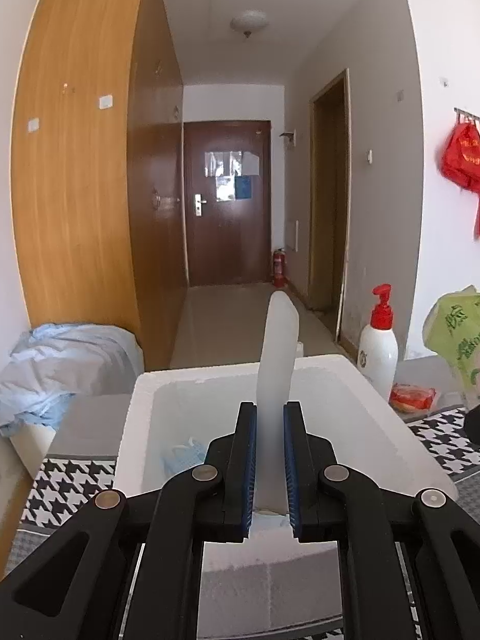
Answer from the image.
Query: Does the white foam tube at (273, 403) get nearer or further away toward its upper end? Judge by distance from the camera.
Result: further away
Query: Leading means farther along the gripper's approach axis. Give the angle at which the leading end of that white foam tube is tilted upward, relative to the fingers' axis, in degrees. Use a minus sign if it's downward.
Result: 36
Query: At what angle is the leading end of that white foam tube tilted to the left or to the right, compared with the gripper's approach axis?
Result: 6 degrees to the right
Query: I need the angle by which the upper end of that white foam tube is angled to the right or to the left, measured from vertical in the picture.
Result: 5 degrees to the right
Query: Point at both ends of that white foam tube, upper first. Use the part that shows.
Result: (282, 292) and (264, 513)
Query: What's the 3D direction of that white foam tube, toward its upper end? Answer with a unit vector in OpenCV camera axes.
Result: [0.14, -0.75, 0.64]
